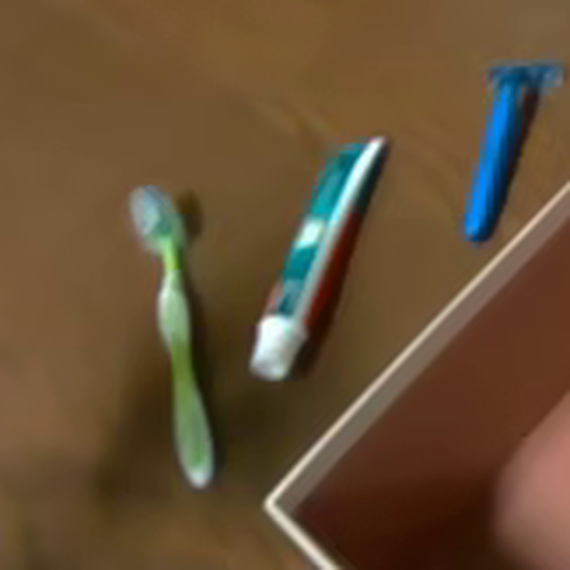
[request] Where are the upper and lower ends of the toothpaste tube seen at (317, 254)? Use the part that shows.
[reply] (366, 132) and (266, 379)
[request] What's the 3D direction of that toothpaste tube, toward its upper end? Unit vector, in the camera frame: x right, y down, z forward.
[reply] (0.31, -0.80, 0.52)
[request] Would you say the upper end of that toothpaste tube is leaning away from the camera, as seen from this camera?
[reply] Yes
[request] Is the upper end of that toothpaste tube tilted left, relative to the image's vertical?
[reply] No
